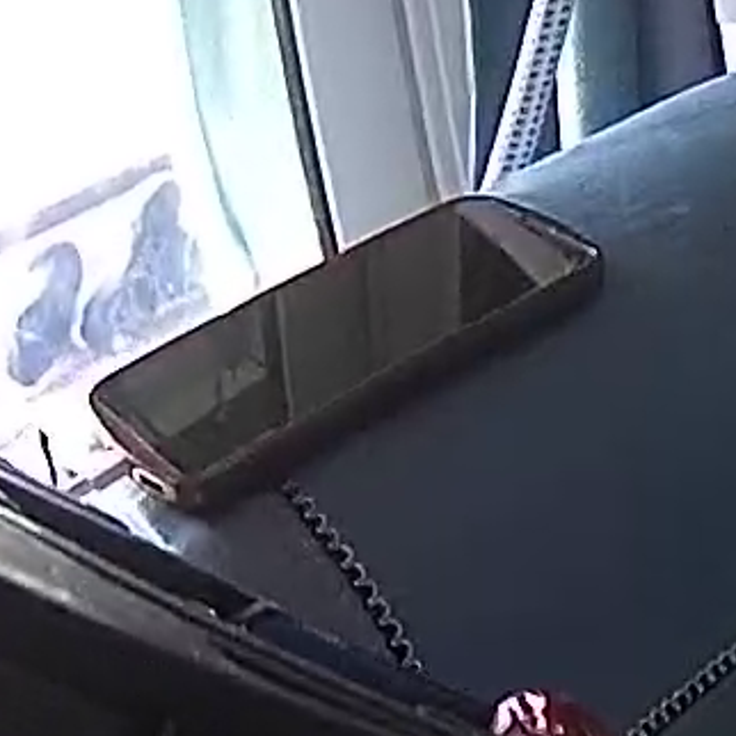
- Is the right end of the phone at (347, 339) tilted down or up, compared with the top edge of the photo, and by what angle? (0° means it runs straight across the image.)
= up by 28°
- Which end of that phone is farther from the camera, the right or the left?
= right
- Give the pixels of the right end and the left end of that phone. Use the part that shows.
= (584, 217) and (117, 470)
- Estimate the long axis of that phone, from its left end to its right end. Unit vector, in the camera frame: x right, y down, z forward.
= x=0.80, y=-0.41, z=0.43
